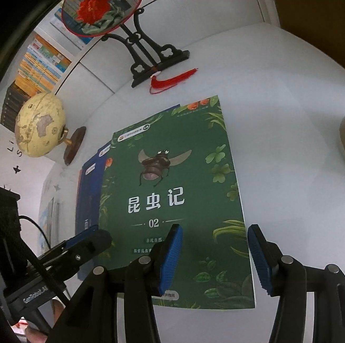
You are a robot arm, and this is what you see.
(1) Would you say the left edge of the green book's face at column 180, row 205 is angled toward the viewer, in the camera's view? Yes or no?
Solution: no
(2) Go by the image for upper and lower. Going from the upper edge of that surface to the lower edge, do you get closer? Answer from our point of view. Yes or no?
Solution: yes
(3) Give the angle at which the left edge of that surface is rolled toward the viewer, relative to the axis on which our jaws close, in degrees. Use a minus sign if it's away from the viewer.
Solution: -15
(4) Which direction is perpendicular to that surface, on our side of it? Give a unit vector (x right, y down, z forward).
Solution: (-0.47, -0.42, -0.78)
